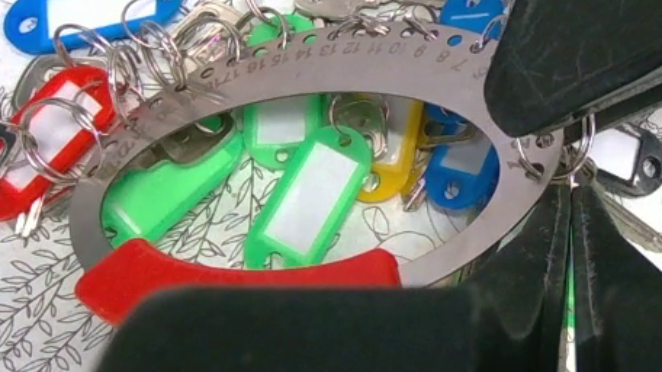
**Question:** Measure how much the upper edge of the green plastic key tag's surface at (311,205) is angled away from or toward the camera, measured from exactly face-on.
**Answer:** 4 degrees away from the camera

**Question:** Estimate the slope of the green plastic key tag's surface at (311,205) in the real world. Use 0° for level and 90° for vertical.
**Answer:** 7 degrees

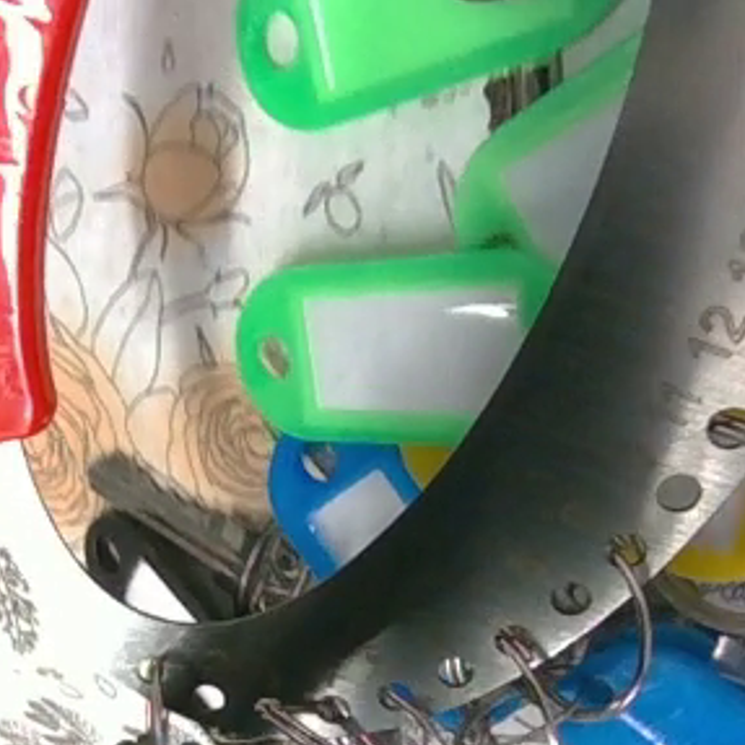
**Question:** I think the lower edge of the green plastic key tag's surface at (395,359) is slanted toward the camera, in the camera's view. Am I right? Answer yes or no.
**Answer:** No

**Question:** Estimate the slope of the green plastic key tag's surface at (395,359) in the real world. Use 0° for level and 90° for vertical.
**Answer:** 3 degrees

